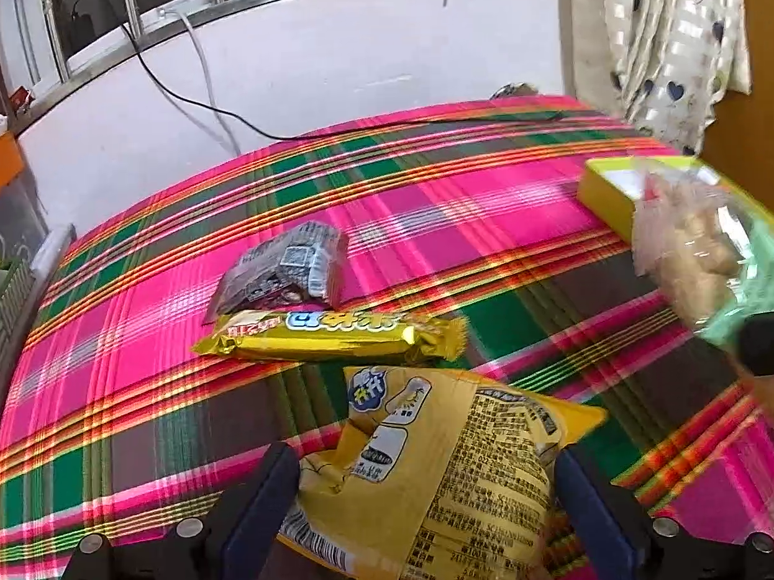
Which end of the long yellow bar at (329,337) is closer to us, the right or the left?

right

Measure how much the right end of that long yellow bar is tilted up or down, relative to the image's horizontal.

2° down

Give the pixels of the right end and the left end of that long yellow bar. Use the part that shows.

(467,341) and (193,333)

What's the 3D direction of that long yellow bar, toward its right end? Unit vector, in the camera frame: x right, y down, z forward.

x=0.98, y=0.01, z=-0.18

